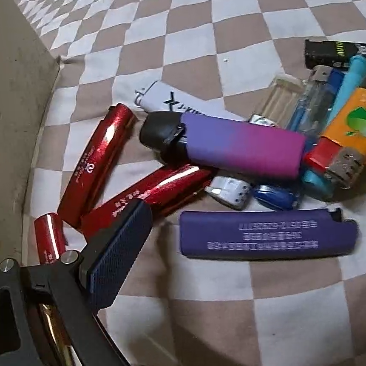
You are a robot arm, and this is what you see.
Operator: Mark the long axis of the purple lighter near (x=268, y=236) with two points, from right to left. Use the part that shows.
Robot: (x=357, y=229) and (x=179, y=235)
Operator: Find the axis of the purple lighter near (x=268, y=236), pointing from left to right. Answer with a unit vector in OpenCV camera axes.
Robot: x=0.93, y=-0.01, z=-0.37
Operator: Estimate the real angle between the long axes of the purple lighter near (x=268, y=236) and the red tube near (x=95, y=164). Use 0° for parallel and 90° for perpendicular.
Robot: 69 deg
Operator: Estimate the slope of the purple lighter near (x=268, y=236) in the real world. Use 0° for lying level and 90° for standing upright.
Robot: 0 deg
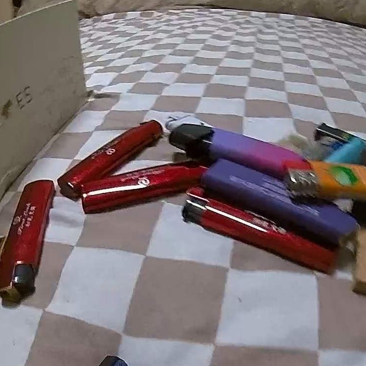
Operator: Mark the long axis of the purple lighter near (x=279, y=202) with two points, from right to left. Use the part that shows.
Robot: (x=352, y=238) and (x=205, y=169)
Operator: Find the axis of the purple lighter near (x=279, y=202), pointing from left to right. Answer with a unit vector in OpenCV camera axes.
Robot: x=0.78, y=0.36, z=-0.51
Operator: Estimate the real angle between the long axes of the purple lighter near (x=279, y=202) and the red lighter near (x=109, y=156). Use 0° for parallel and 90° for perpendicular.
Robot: 87 deg
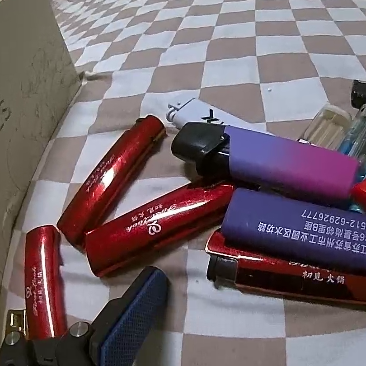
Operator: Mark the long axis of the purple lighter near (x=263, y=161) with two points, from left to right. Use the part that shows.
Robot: (x=172, y=138) and (x=354, y=185)
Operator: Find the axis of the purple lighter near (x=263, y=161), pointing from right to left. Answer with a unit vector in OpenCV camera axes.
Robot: x=-0.83, y=-0.26, z=0.50
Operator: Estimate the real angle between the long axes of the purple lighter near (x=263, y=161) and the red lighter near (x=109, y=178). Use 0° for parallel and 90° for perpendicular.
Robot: 83 deg
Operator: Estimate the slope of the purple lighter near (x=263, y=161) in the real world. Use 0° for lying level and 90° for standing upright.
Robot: 0 deg
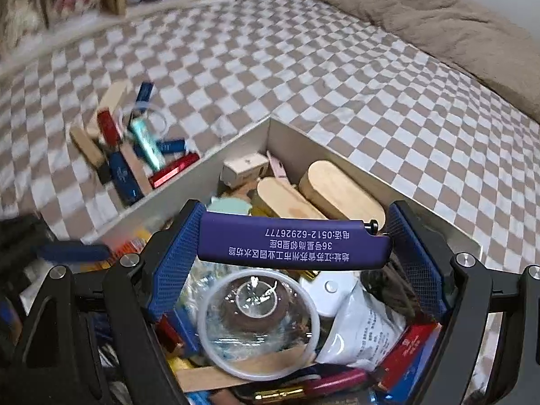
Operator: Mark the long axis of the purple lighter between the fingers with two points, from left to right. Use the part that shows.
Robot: (x=198, y=235) and (x=391, y=245)
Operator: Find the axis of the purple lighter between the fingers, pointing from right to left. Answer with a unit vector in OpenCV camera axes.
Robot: x=-0.99, y=-0.07, z=0.08
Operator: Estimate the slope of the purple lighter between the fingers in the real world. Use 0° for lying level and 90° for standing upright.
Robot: 8 deg
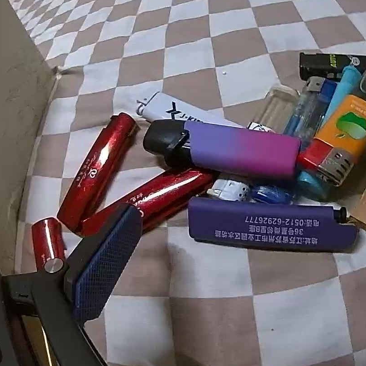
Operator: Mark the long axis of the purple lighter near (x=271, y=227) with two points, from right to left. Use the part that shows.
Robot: (x=357, y=229) and (x=186, y=219)
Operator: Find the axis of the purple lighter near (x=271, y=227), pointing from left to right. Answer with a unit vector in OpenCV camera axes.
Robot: x=0.92, y=0.08, z=-0.39
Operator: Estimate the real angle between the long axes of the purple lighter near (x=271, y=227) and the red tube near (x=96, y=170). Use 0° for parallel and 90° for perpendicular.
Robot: 76 deg
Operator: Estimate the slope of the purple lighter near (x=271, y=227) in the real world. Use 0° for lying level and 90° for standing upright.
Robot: 1 deg
